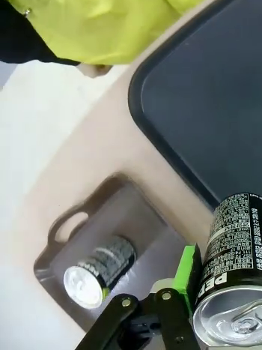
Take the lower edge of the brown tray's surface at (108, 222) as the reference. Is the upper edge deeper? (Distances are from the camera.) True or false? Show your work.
Normal (right, down, forward): (-0.40, 0.17, -0.90)
Result: False
